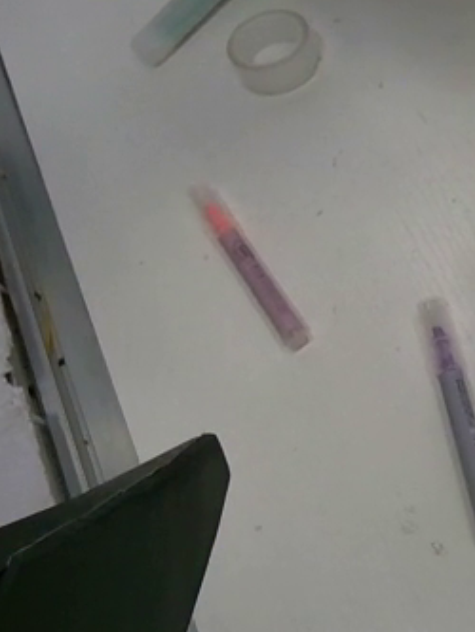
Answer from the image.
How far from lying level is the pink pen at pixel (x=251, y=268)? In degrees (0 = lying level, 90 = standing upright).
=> 2°
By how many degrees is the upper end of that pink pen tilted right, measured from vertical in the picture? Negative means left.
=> -33
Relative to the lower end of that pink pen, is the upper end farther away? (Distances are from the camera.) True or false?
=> true
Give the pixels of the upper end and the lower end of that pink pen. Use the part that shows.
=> (x=197, y=185) and (x=303, y=347)
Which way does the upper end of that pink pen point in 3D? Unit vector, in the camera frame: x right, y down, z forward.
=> x=-0.38, y=-0.66, z=0.65
